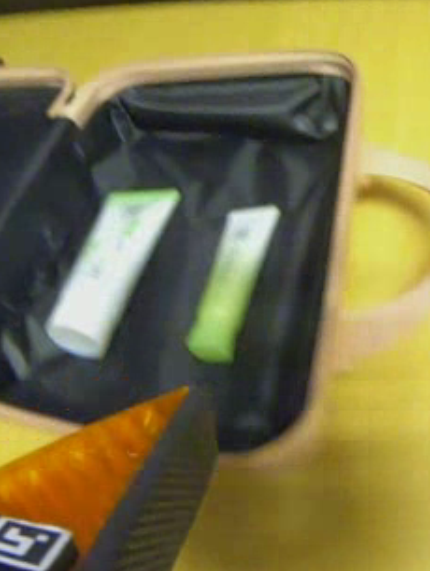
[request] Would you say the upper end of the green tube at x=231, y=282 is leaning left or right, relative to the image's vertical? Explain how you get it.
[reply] Ends: upper x=259, y=203; lower x=204, y=361
Result: Right.
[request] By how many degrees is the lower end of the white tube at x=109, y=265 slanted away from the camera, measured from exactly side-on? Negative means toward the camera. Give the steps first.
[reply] Ends: lower x=66, y=349; upper x=156, y=181
Axis, upper to lower (right, down, forward): (-0.27, 0.80, -0.53)
Result: -31
